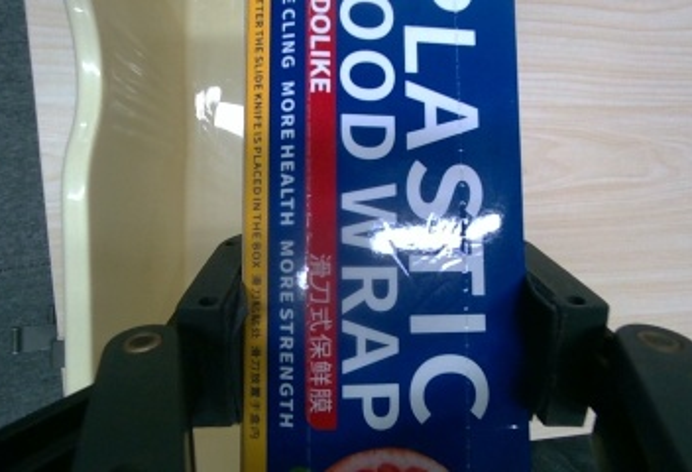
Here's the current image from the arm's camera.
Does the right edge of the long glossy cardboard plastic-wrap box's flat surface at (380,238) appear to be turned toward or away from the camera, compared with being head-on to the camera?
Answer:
Away.
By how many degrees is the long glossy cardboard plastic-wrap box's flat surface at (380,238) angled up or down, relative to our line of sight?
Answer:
6° up.
